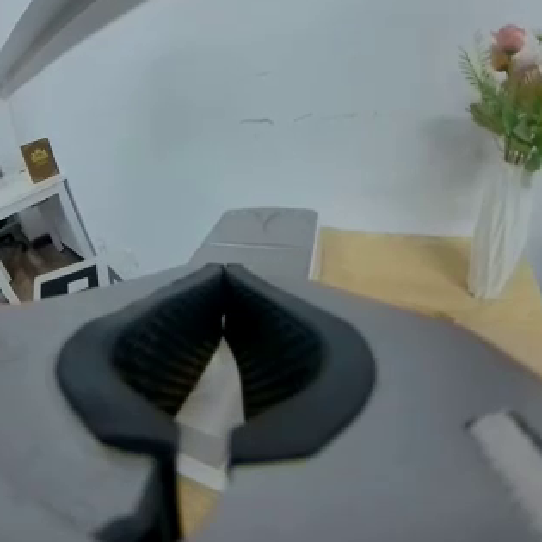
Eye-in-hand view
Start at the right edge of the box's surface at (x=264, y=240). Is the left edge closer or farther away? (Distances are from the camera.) farther away
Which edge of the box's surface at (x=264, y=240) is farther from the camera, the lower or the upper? upper
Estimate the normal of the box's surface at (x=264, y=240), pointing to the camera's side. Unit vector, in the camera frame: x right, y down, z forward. [-0.15, -0.71, -0.69]
